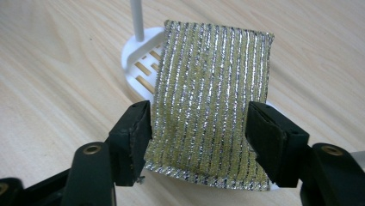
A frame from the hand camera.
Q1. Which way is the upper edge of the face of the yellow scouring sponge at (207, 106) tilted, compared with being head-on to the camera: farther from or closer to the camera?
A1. farther from the camera

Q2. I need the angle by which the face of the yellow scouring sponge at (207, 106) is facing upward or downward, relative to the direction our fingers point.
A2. upward by 28°

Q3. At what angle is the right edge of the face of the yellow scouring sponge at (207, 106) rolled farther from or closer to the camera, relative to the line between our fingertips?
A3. closer to the camera by 2°

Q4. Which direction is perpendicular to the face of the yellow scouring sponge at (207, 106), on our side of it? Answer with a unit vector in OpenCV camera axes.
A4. (-0.03, -0.18, -0.98)

